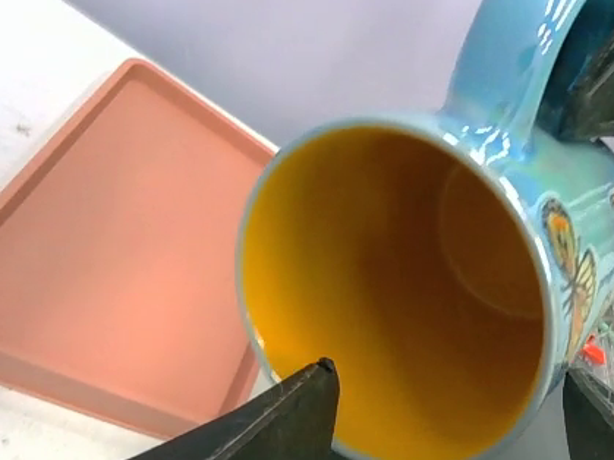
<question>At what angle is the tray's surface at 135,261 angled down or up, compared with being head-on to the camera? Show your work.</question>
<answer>Normal (right, down, forward): (0.54, -0.52, -0.66)
Result: 32° up.</answer>
